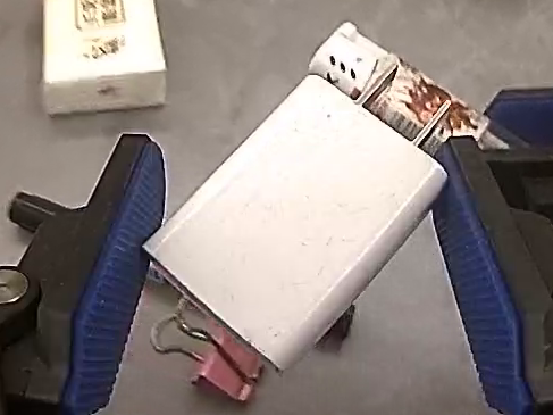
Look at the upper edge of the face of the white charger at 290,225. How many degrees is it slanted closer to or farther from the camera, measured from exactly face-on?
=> farther by 15°
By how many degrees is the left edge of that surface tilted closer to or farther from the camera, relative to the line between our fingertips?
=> 0°
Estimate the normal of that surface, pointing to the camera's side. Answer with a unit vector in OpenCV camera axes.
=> x=-0.01, y=-0.28, z=-0.96
